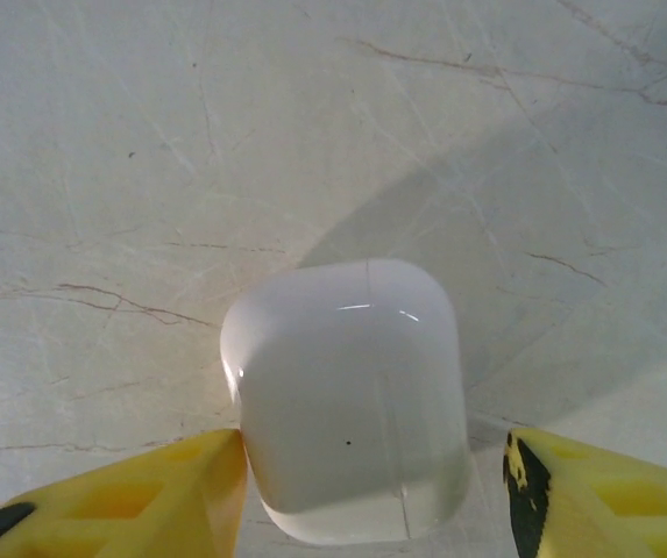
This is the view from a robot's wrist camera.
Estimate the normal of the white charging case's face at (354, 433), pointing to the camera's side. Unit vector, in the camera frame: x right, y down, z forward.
(-0.01, 0.24, -0.97)

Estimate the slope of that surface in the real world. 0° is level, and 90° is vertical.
4 deg

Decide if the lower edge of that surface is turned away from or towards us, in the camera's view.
away

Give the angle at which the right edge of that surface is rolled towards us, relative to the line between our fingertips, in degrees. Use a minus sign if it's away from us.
-4

